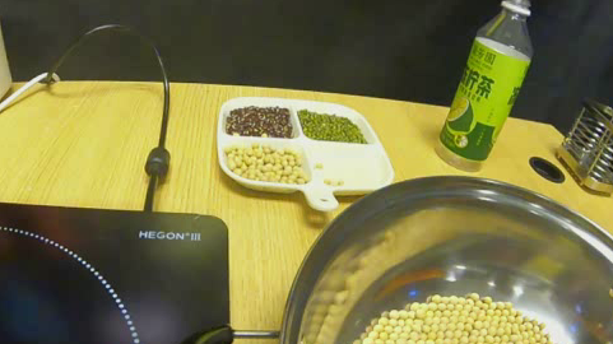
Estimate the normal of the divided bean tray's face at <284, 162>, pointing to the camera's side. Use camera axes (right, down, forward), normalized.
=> x=0.16, y=-0.77, z=-0.62
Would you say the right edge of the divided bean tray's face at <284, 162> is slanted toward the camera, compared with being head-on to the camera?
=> no
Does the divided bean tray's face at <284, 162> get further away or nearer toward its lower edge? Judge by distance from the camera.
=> nearer
